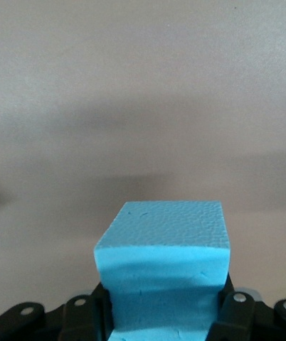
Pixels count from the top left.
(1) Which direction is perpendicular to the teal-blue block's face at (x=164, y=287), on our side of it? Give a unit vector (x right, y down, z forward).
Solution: x=-0.20, y=0.27, z=-0.94
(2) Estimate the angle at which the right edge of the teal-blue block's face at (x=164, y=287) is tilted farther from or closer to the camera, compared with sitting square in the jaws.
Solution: 3° closer
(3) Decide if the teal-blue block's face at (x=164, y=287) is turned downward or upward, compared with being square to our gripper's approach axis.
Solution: Down
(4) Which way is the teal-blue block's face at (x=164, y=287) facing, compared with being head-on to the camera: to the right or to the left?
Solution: Left
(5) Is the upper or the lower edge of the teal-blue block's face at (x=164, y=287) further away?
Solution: Lower
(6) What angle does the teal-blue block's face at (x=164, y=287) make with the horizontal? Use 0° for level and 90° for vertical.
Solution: 3°
